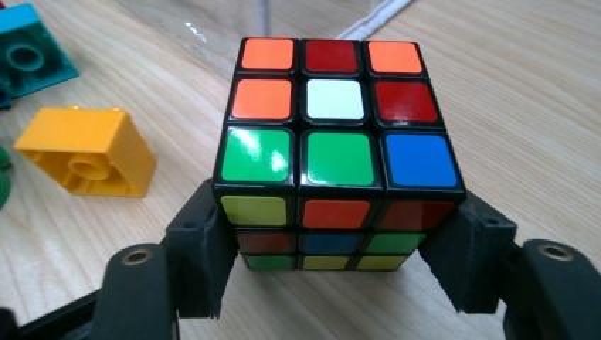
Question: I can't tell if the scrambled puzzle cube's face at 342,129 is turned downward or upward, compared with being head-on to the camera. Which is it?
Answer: up

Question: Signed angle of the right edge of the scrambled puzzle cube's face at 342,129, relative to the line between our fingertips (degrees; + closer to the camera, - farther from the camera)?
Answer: -1

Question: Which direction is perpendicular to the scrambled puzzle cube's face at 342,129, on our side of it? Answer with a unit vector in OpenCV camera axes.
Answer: [0.02, -0.52, -0.85]

